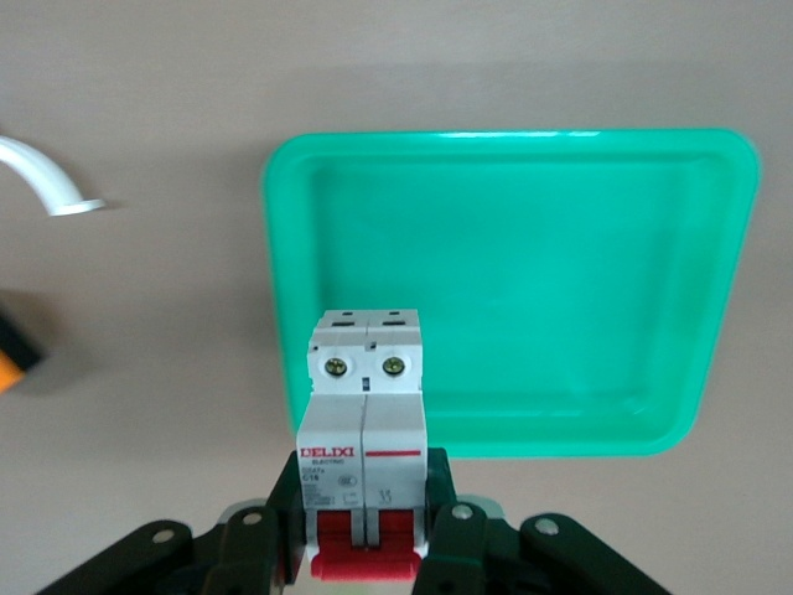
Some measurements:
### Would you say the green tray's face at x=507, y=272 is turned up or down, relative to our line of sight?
Down

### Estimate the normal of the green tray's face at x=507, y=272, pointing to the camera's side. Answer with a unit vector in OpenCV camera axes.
(-0.03, 0.38, -0.93)

